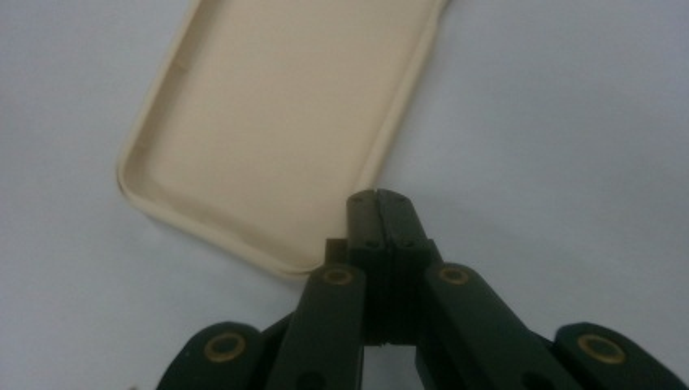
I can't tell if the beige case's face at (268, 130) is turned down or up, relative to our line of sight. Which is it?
up
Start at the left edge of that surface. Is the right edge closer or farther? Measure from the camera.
closer
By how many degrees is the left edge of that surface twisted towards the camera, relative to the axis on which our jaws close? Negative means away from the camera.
-6
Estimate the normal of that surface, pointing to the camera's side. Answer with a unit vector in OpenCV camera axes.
[-0.10, -0.15, -0.98]
